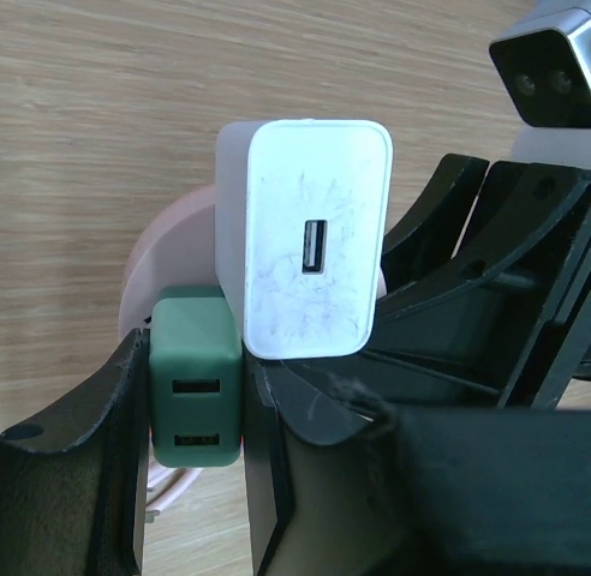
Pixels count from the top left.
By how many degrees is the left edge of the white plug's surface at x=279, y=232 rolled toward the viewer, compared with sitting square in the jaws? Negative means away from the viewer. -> 2
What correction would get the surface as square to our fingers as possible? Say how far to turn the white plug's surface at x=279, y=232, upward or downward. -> Turn it 30° downward
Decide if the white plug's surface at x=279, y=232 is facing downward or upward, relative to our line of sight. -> Downward
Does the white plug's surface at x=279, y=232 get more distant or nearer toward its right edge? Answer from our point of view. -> More distant
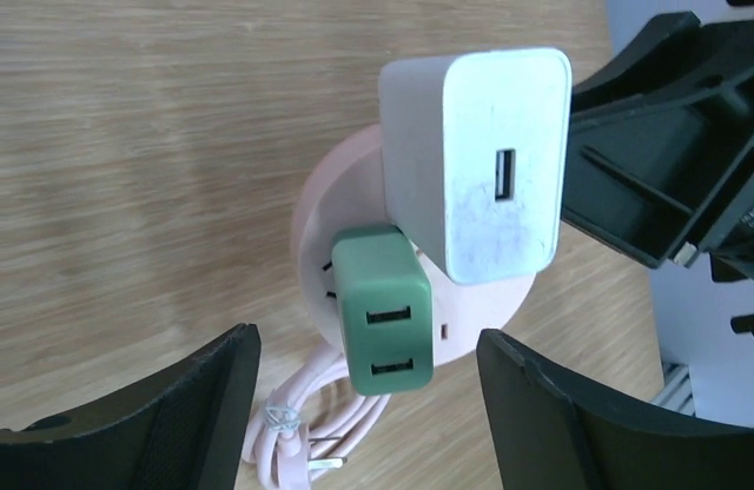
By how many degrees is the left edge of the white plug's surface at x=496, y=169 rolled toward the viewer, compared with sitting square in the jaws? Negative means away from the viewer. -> 7
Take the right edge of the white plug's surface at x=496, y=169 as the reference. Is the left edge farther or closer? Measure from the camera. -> Closer
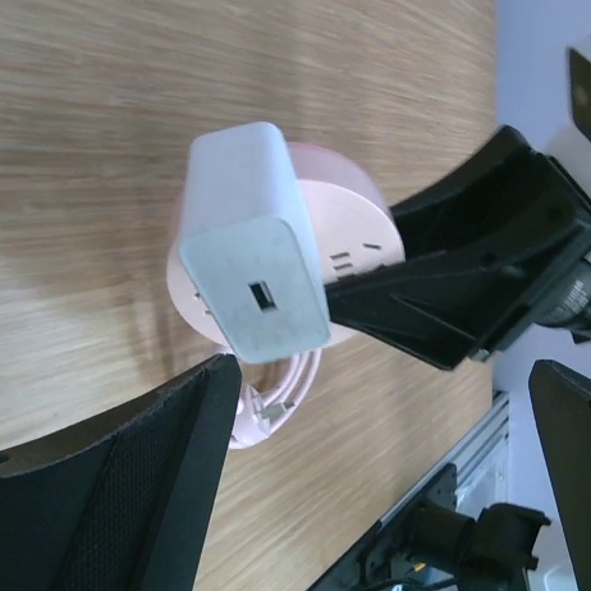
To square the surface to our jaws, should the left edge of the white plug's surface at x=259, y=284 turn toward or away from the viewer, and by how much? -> Turn it 12° away from the viewer
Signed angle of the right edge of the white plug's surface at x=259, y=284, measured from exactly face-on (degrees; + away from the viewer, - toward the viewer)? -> 2
